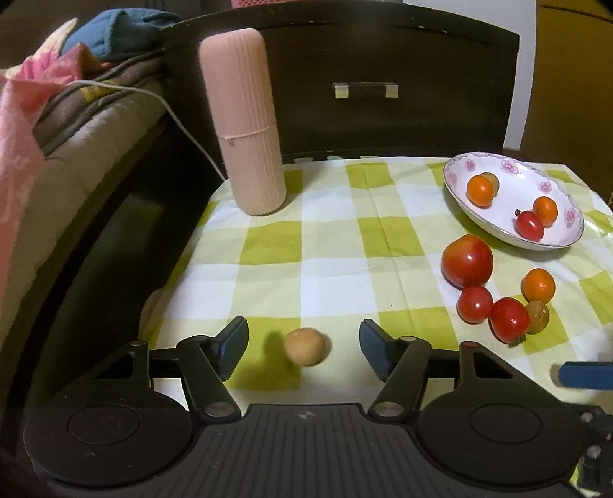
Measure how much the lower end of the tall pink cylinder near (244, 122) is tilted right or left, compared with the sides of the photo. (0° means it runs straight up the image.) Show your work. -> Ends: lower (264, 213); upper (227, 32)
Result: 11° right
